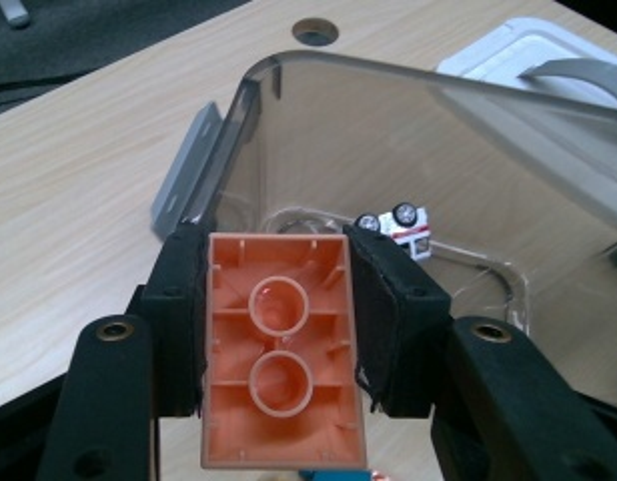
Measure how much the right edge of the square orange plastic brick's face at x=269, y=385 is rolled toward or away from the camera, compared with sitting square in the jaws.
away from the camera by 4°
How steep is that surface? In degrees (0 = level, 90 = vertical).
8°
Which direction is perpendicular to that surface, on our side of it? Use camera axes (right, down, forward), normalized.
(0.21, -0.40, -0.89)
